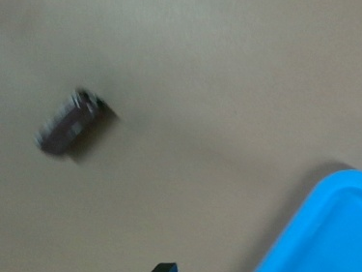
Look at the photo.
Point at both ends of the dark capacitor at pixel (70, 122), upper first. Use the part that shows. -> (95, 96) and (43, 151)
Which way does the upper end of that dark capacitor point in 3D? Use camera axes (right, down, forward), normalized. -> [0.66, -0.73, -0.18]
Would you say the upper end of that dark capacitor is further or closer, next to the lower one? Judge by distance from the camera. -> Closer
